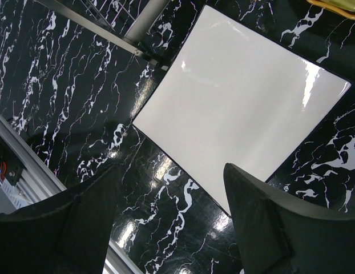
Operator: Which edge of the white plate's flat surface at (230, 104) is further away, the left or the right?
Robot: The left edge.
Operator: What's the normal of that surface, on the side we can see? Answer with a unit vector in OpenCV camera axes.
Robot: [-0.43, 0.02, -0.90]
